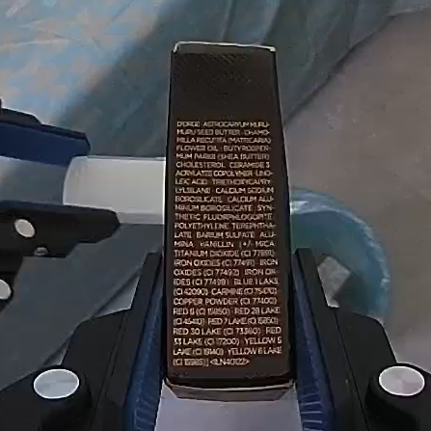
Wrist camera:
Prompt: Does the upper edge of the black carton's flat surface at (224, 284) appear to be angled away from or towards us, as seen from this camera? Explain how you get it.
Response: Normal (right, down, forward): (0.01, -0.44, -0.90)
Result: away from us

